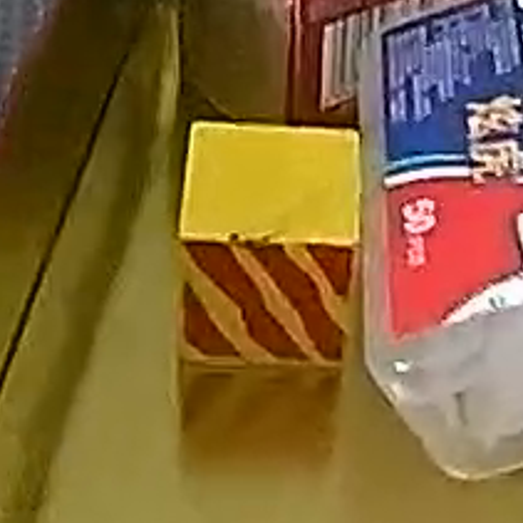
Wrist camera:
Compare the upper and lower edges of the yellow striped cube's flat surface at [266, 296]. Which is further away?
Lower.
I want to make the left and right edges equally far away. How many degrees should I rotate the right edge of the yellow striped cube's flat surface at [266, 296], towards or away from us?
Turn it 7 degrees away from us.
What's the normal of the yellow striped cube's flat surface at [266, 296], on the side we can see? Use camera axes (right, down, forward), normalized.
x=-0.09, y=0.69, z=-0.72
